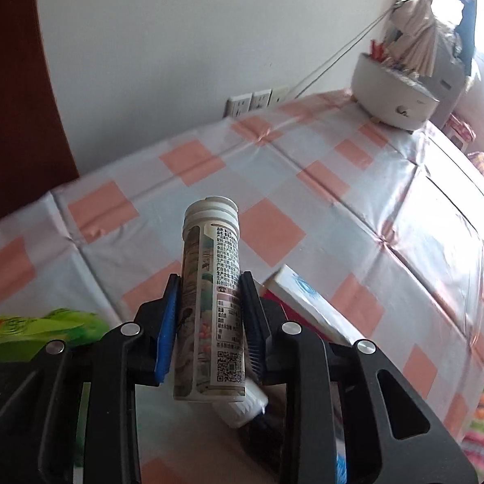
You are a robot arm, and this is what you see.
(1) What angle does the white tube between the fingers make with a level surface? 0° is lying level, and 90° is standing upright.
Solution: 14 degrees
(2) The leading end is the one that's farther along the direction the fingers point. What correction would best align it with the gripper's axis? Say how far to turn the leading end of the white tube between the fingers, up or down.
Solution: Turn it 26 degrees down
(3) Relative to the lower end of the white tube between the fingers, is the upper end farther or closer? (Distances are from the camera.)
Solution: Farther
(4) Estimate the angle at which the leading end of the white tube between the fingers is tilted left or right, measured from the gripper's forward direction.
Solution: 2 degrees right
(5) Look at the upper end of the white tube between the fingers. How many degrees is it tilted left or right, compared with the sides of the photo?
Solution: 2 degrees right
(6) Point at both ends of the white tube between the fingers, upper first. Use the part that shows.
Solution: x=213, y=196 and x=207, y=402
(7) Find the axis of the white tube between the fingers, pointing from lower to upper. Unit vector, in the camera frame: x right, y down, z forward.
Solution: [-0.07, -0.72, 0.69]
